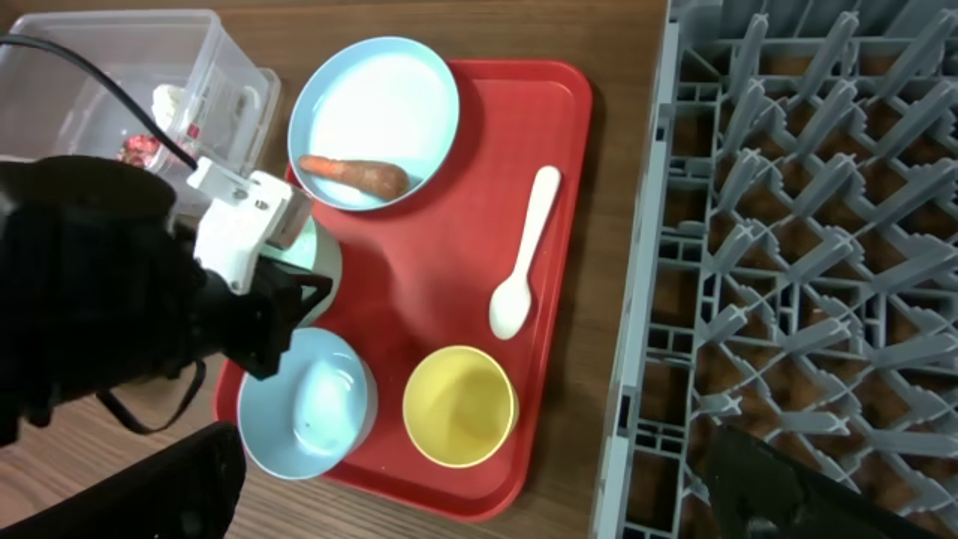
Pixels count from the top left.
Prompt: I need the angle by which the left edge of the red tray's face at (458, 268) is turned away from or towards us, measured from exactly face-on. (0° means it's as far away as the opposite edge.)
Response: 18° away from us

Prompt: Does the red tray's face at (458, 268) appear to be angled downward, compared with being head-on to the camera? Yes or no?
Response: no

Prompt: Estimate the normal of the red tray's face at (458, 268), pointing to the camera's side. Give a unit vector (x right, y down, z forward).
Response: [-0.26, -0.28, -0.92]

